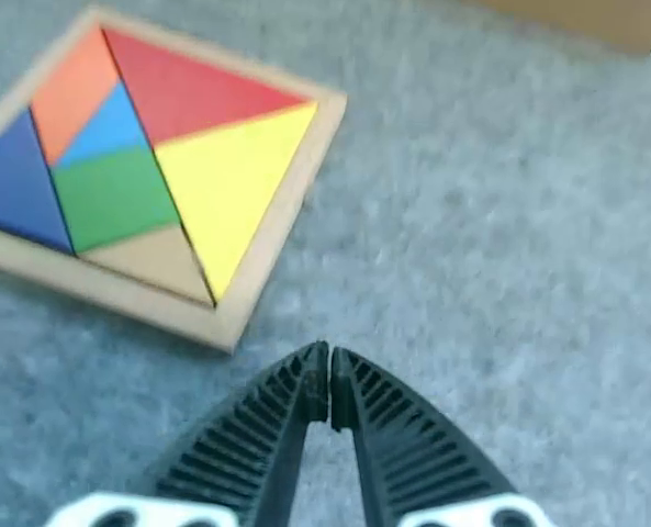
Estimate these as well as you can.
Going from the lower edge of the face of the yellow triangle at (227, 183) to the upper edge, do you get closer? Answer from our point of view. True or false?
false
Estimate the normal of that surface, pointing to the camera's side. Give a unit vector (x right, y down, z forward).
[0.11, -0.42, -0.90]
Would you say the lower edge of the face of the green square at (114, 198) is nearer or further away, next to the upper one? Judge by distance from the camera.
nearer
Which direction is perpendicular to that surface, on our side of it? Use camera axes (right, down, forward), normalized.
[0.09, -0.43, -0.90]
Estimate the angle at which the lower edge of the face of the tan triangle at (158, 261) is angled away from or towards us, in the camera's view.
22° towards
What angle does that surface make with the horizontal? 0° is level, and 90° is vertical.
5°
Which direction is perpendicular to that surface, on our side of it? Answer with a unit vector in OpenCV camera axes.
[0.12, -0.36, -0.92]
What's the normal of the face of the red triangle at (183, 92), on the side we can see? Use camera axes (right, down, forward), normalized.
[0.09, -0.44, -0.89]
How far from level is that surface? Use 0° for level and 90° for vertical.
1°
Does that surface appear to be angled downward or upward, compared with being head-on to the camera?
up
